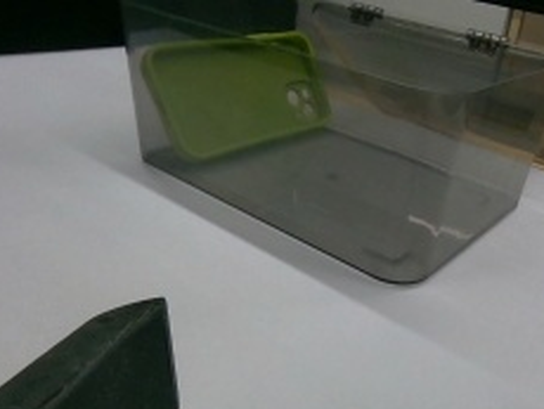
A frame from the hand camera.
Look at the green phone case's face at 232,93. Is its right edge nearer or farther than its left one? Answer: nearer
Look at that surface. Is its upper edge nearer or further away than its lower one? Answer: nearer
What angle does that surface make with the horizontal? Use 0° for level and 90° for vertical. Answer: 90°
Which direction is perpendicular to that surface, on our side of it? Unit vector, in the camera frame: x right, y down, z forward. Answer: x=-0.71, y=0.30, z=-0.64
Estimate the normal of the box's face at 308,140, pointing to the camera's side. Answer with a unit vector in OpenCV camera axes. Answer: x=-0.70, y=0.31, z=-0.65
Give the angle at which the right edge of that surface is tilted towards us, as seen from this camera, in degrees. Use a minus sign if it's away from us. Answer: 42
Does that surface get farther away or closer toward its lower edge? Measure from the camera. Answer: farther away
